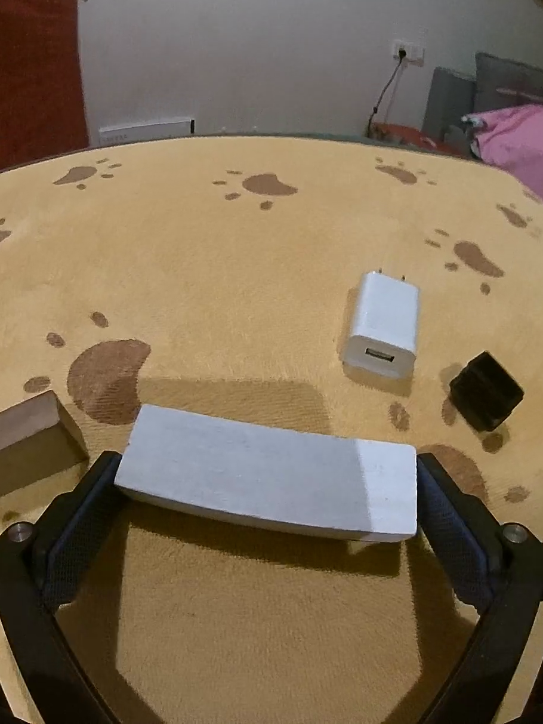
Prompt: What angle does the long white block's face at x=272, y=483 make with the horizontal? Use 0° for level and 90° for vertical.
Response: 2°

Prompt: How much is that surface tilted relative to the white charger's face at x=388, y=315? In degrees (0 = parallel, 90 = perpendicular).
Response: 3°

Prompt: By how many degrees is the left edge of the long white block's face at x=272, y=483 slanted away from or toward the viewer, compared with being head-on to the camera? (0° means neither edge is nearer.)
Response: toward by 3°

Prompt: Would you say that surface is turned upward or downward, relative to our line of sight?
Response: up

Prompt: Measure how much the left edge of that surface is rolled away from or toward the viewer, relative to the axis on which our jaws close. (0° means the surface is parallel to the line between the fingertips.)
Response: toward by 2°

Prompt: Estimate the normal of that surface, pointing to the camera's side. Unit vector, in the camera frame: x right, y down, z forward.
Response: x=0.05, y=-0.62, z=-0.78

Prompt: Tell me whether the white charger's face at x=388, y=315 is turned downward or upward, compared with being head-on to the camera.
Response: up

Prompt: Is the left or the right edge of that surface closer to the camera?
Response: left

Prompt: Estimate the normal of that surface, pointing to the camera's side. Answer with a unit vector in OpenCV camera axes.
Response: x=0.07, y=-0.58, z=-0.81

